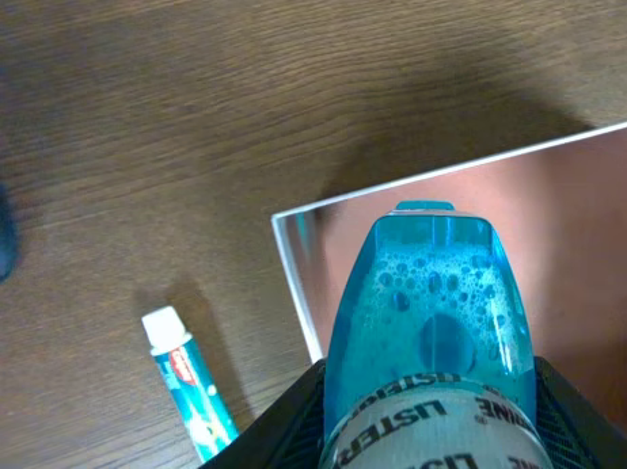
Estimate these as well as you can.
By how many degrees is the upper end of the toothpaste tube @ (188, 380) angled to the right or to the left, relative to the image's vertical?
Left by 26°.
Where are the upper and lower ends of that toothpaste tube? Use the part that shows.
(155, 311) and (222, 450)
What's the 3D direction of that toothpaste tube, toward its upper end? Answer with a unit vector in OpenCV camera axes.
[-0.37, -0.93, -0.06]
